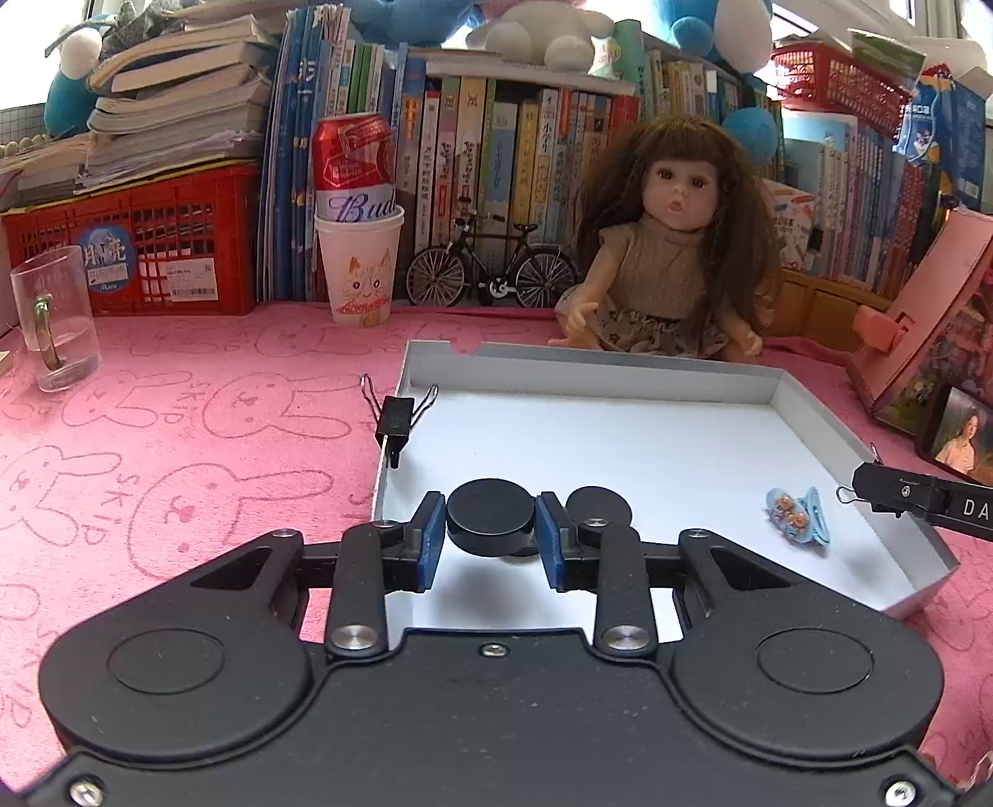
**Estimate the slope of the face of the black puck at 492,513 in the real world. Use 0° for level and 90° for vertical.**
7 deg

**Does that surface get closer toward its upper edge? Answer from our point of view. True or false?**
false

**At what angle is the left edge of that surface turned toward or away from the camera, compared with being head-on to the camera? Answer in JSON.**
{"direction": "toward", "degrees": 2}

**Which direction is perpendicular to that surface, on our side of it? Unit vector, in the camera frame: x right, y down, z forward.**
[0.04, -0.80, -0.60]

